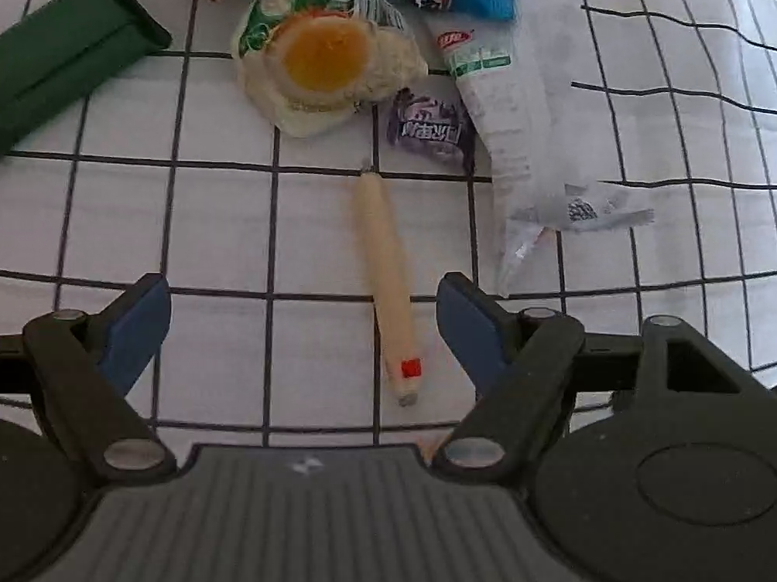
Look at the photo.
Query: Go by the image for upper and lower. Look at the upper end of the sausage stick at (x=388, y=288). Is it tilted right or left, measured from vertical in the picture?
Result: Left
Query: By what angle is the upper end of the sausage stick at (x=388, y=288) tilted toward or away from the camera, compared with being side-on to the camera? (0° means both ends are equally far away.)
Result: Away from the camera by 6°
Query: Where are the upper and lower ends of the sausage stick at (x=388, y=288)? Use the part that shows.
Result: (x=364, y=171) and (x=410, y=405)
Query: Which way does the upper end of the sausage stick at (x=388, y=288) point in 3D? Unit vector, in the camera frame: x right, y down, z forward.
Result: x=-0.19, y=-0.98, z=0.10
